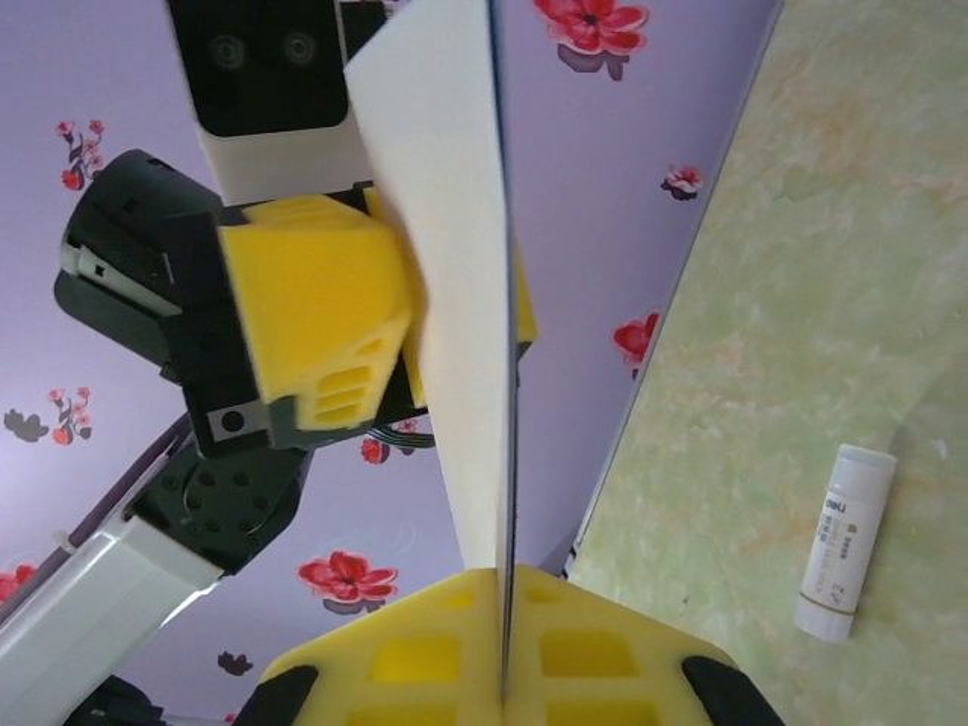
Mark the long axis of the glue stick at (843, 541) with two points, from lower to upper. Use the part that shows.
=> (819, 638) and (866, 448)
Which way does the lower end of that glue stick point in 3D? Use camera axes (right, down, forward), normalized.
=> [-0.24, 0.97, 0.00]
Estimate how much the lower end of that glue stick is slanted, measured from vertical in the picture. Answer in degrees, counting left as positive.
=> 14
